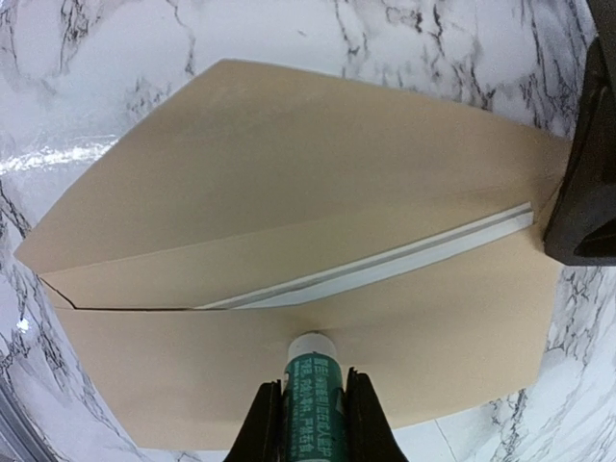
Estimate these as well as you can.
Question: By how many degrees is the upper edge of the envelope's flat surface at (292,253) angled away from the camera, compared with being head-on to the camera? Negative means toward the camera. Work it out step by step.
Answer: Normal (right, down, forward): (0.02, 0.31, -0.95)
Result: -22

